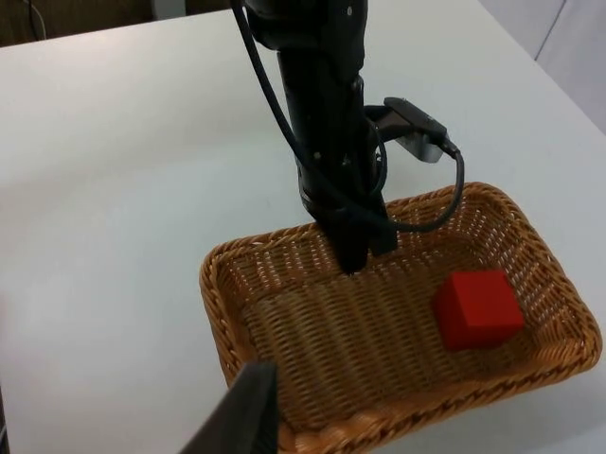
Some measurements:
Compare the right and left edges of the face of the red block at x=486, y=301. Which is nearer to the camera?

left

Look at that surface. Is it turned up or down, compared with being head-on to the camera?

up

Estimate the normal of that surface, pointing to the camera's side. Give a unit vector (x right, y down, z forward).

(0.11, -0.57, -0.81)

